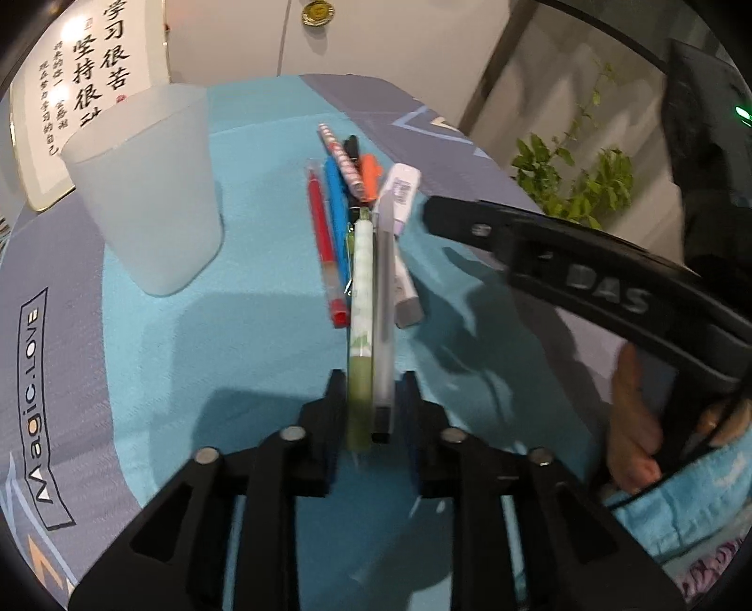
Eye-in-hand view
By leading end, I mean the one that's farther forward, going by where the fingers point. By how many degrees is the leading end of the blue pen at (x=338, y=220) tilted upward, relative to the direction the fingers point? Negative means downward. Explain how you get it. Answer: Ends: upper (x=332, y=155); lower (x=345, y=286)
Axis, lower to upper (right, down, forward): x=-0.15, y=-0.89, z=0.43
Fingers: x=-0.01, y=-0.26, z=0.97
Result: 49
